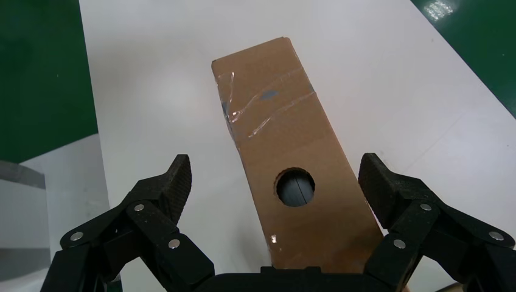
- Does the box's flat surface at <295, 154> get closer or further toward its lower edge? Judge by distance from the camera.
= Closer
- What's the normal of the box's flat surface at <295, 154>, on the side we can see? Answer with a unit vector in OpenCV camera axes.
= x=-0.10, y=-0.34, z=-0.93
